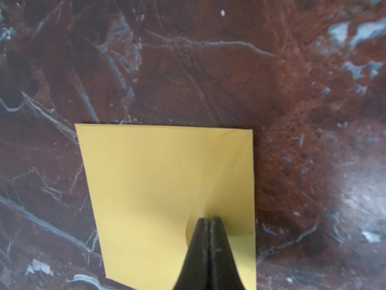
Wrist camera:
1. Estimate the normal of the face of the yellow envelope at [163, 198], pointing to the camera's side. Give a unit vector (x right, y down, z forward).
[-0.43, 0.32, -0.84]
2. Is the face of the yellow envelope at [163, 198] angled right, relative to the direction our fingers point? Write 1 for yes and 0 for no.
0
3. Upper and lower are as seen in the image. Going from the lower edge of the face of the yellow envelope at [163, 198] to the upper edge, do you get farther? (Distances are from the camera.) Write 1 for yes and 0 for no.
0
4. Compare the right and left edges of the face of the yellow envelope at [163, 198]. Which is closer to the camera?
The right edge.
